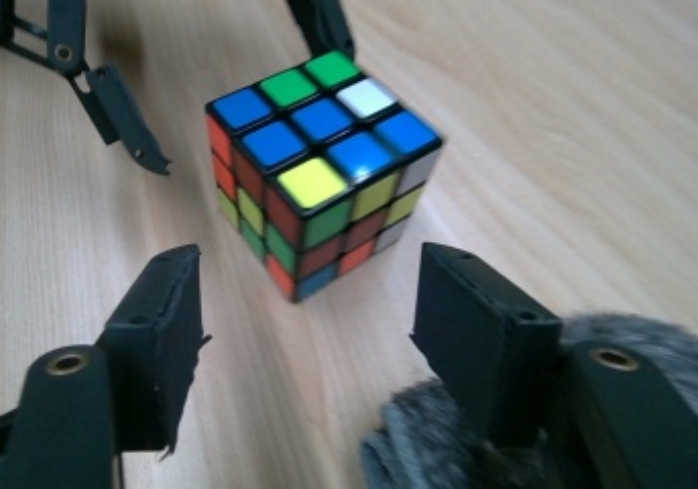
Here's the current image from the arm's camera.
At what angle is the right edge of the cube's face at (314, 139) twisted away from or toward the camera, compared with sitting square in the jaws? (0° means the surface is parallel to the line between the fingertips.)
0°
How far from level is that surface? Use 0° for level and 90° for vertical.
2°
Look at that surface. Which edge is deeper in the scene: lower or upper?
The upper edge
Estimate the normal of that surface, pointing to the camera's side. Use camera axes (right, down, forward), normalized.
(0.15, -0.49, -0.86)
